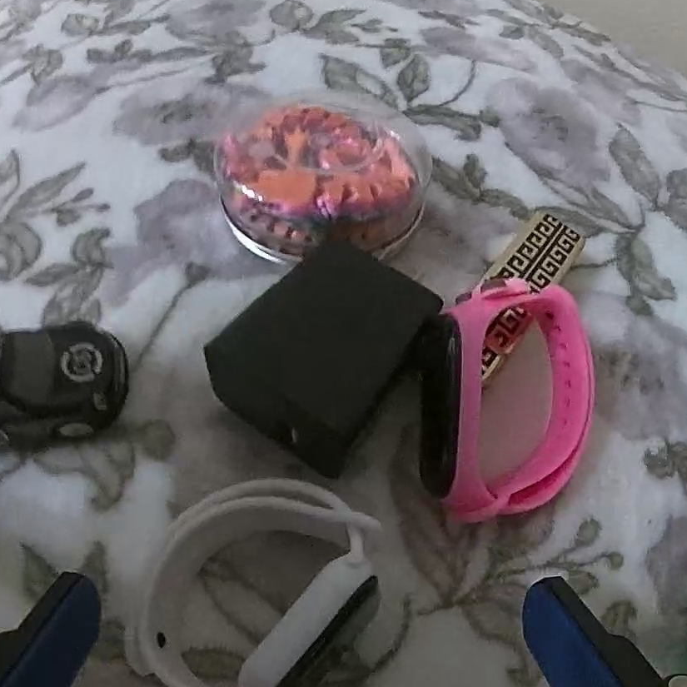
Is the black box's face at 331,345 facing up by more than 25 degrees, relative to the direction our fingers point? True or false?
true
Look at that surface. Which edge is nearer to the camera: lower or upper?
lower
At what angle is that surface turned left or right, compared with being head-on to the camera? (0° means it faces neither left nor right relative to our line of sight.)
7 degrees right
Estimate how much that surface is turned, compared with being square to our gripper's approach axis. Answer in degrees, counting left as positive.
-5
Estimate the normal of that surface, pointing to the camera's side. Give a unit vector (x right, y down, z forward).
[0.13, -0.54, -0.83]
